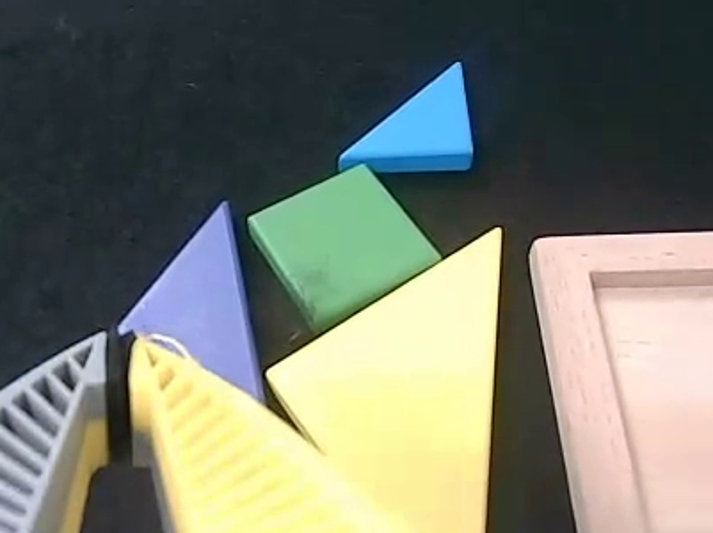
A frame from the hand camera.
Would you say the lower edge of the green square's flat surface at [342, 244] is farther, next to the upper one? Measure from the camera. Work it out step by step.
Normal (right, down, forward): x=0.04, y=-0.48, z=-0.87
Result: no

